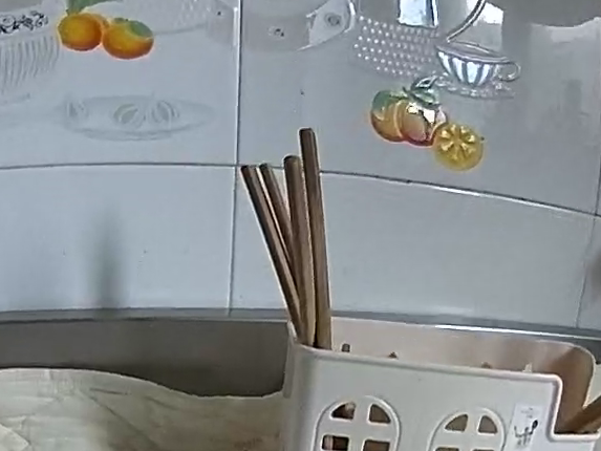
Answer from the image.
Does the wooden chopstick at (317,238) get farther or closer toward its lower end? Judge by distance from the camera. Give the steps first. Ends: lower (325,348); upper (307,128)
Axis, upper to lower (right, down, forward): (0.08, 0.99, 0.15)
Result: Farther
